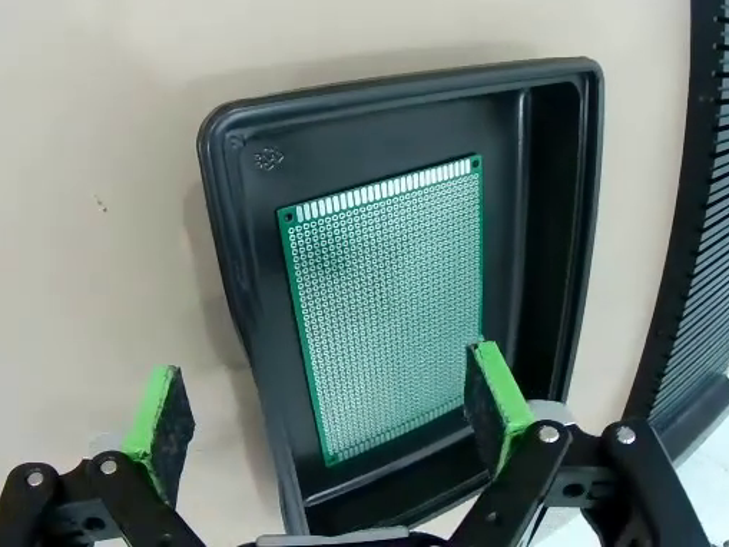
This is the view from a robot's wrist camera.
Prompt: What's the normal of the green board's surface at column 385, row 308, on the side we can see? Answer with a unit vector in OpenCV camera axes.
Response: x=0.49, y=0.39, z=-0.78

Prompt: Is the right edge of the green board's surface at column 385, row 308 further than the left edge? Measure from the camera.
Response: Yes

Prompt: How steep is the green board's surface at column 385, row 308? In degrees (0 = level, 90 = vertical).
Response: 1 degree

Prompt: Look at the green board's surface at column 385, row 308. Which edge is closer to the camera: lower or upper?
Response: Upper

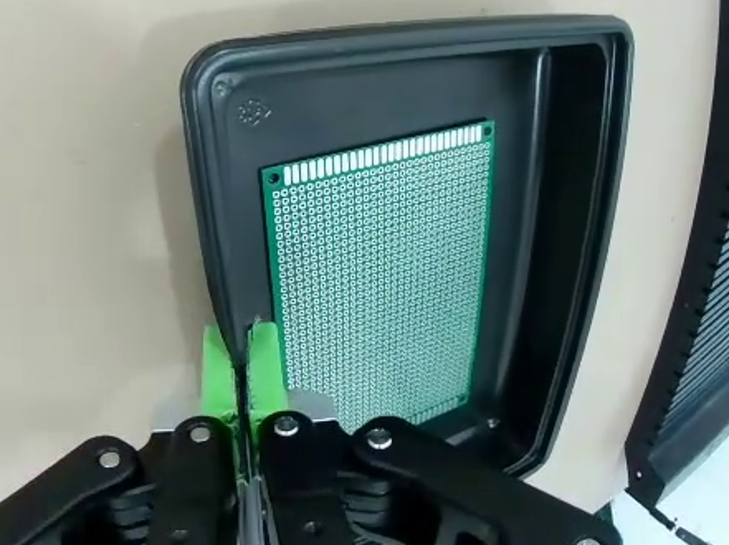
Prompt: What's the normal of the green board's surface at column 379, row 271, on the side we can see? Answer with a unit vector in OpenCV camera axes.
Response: x=0.49, y=0.44, z=-0.75

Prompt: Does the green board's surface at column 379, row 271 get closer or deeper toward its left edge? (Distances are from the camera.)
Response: Closer

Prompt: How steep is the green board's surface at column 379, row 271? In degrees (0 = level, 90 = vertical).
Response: 2 degrees

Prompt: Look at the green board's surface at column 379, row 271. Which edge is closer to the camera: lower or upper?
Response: Upper

